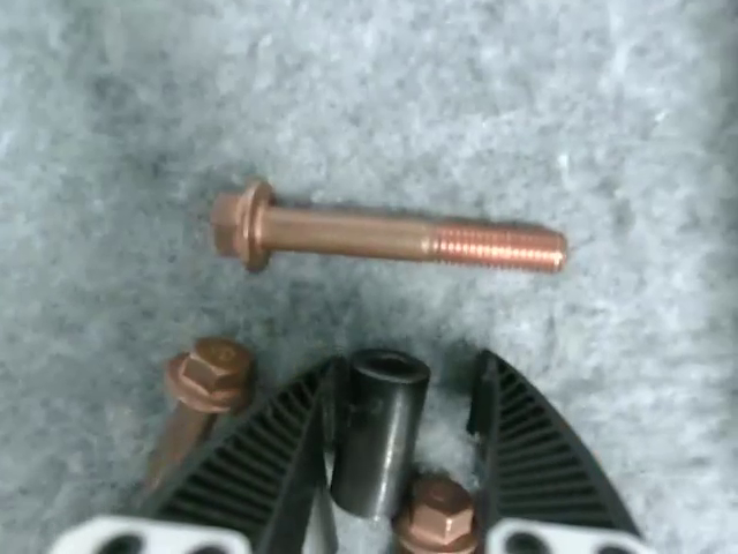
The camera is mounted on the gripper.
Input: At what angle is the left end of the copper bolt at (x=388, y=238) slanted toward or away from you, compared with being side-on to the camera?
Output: Away from me by 3°.
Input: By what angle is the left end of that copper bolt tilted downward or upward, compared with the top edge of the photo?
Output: Upward by 5°.
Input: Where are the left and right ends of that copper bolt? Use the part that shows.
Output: (x=211, y=222) and (x=565, y=254)
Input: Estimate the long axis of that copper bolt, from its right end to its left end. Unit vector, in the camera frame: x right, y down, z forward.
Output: [-0.99, -0.09, 0.08]
